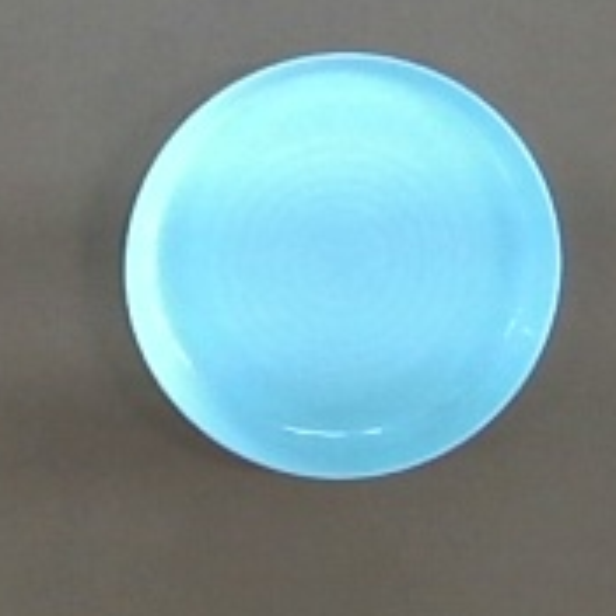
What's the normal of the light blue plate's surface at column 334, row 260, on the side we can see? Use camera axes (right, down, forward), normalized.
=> [0.08, 0.24, -0.97]
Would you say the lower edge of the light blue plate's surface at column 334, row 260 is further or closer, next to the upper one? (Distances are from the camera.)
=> further
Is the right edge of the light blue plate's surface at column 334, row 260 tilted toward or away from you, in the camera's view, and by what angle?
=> away by 6 degrees
